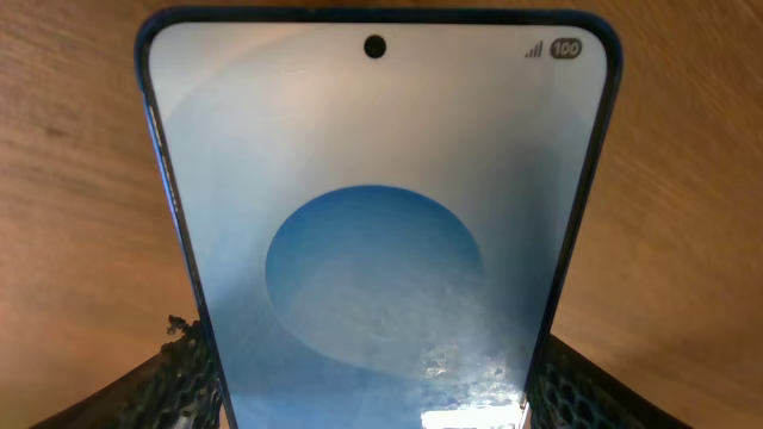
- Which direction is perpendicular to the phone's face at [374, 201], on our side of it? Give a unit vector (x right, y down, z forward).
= [-0.01, 0.45, -0.89]
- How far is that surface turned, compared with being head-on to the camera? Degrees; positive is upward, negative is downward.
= -25
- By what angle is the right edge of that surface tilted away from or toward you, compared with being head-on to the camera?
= 1 degree toward.
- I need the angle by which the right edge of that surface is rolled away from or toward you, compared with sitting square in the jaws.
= 0 degrees.
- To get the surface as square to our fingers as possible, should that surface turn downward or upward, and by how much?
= Turn it 1 degree up.
